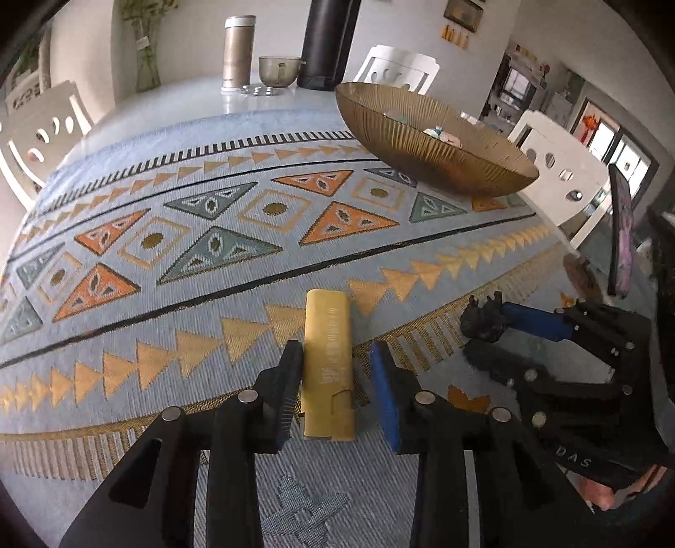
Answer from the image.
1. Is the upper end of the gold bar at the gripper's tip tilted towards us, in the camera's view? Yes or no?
No
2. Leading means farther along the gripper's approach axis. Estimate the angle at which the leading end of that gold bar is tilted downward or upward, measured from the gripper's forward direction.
Up by 41°
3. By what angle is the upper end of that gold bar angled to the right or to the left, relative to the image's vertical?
0°
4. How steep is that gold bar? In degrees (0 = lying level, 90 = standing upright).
3°
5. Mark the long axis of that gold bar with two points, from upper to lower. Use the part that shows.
x=327, y=288 and x=328, y=441
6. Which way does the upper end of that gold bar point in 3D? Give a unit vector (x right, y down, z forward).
x=-0.02, y=-0.82, z=0.58
